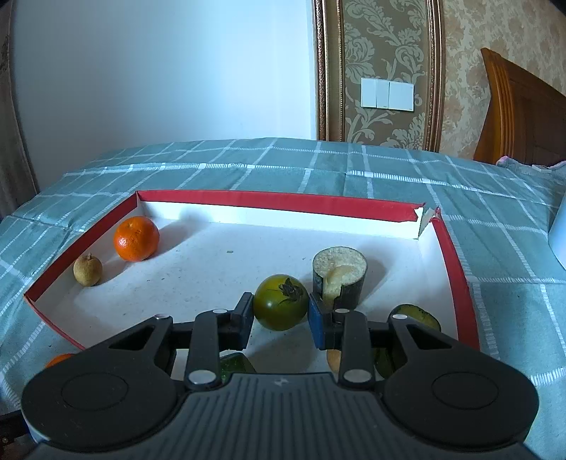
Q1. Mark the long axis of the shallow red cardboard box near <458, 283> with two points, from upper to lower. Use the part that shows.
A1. <436, 217> and <471, 352>

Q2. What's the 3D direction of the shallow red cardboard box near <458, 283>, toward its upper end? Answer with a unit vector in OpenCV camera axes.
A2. x=0.26, y=-0.58, z=0.77

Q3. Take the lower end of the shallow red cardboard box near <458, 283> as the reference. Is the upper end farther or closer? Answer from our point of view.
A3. farther

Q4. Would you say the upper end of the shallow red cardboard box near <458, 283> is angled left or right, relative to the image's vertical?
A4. left

